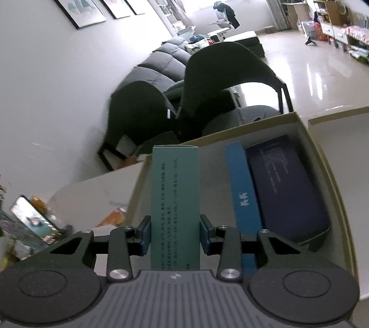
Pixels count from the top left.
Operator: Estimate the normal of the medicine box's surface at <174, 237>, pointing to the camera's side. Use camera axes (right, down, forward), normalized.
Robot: (0.02, -0.29, -0.96)
